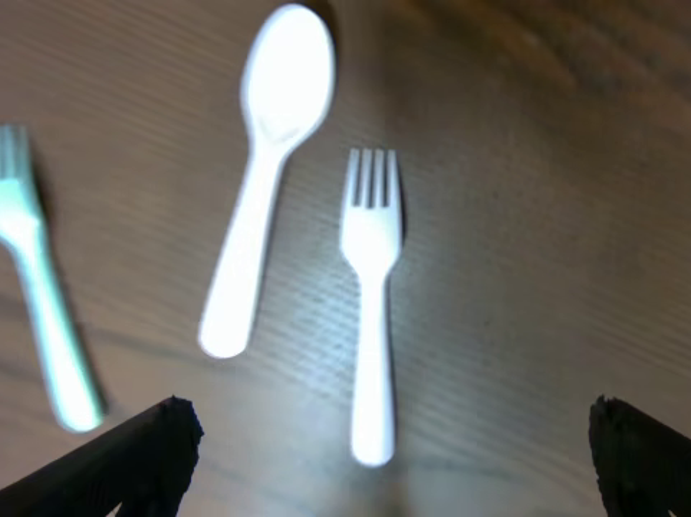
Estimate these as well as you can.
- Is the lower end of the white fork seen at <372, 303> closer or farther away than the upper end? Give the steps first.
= Ends: lower <374, 466>; upper <371, 150>
Axis, upper to lower (right, down, forward): (0.03, 0.93, 0.36)
Result: Farther away.
